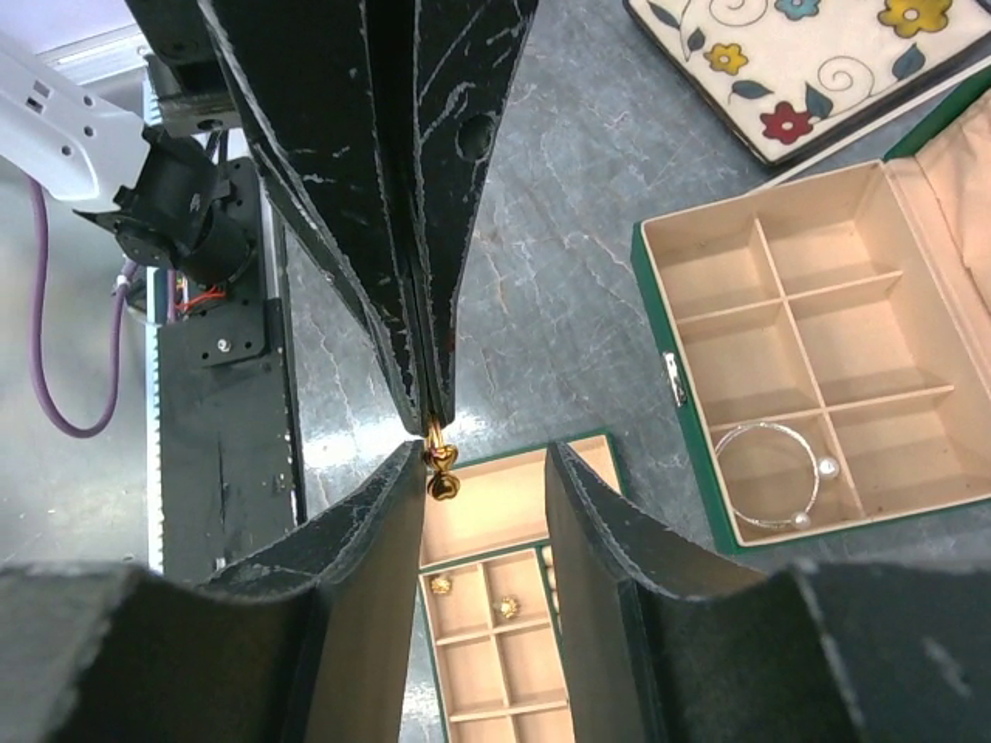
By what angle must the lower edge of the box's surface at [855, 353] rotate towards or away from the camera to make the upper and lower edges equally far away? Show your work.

Normal (right, down, forward): x=-0.17, y=-0.27, z=-0.95
Result: turn it 18 deg away from the camera

